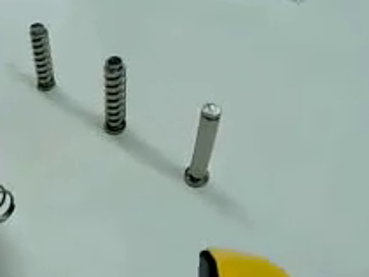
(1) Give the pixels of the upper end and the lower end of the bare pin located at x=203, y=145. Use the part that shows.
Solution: x=212, y=103 and x=193, y=187
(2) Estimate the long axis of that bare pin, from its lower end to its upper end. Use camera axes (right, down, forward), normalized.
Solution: [0.11, -0.70, -0.70]
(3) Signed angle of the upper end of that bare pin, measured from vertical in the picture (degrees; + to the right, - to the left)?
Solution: 13
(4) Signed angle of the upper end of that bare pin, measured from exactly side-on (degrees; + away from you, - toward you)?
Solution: -46
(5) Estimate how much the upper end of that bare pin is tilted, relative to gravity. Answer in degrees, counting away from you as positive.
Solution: 0
